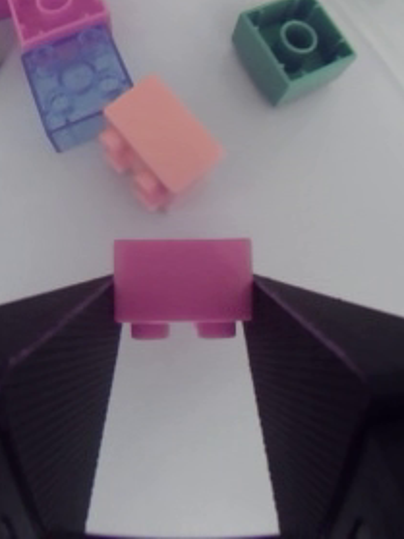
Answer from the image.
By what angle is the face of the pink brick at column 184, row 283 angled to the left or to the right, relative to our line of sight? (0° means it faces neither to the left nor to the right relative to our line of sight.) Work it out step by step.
Normal (right, down, forward): (0.00, 0.07, -1.00)
Result: 2° to the left.
